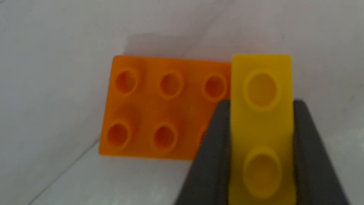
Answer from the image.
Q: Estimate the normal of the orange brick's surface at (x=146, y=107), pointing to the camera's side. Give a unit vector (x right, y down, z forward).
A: x=-0.21, y=0.08, z=-0.98
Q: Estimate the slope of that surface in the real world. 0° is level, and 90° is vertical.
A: 5 degrees
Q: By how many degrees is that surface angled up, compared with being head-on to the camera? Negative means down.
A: -5
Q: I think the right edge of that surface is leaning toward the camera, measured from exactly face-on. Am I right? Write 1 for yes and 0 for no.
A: 1
